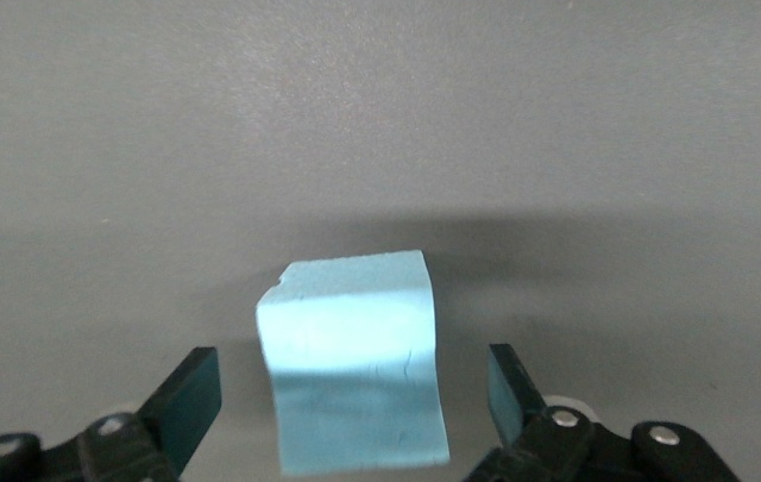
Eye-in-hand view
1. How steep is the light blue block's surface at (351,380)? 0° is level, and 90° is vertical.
2 deg.
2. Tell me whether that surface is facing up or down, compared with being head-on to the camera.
Down.
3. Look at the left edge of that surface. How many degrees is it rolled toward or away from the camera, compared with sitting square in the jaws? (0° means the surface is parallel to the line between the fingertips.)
Away by 1 deg.
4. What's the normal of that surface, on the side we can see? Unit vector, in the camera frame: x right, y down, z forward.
(-0.03, 0.16, -0.99)
